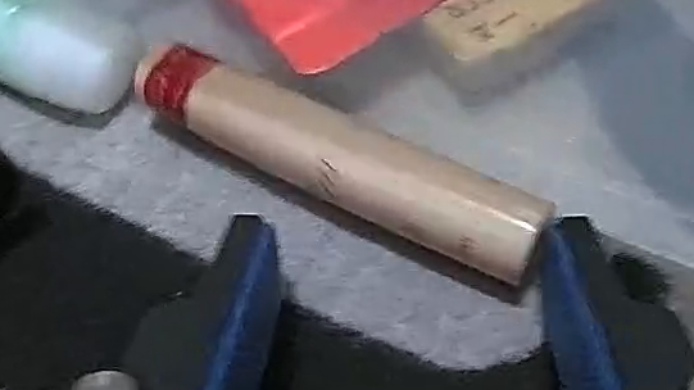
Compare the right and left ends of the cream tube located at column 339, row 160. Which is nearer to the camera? right
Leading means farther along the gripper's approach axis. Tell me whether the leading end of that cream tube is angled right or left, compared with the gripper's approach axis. left
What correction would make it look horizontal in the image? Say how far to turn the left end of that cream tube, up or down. turn it down by 26 degrees
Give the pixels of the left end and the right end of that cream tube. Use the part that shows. column 143, row 61 and column 537, row 252
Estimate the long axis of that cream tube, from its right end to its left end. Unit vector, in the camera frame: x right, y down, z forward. x=-0.83, y=-0.41, z=0.38
